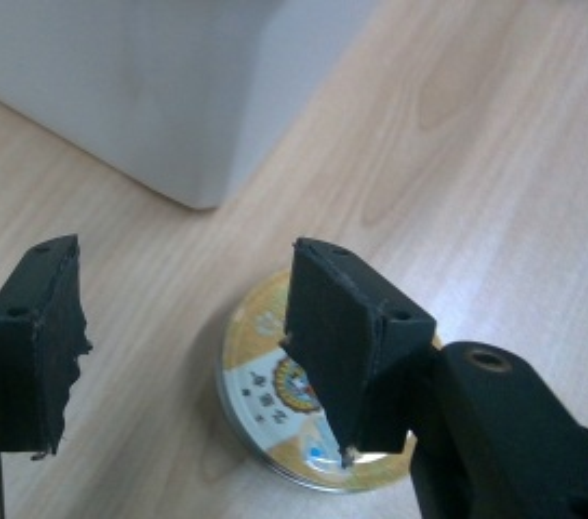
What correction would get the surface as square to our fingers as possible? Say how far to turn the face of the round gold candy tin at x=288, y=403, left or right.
turn it right by 4°
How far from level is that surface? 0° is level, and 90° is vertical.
0°
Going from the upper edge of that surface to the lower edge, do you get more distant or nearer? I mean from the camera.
nearer
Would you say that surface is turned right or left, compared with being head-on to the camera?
right
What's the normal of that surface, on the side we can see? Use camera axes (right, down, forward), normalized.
[0.22, -0.41, -0.88]
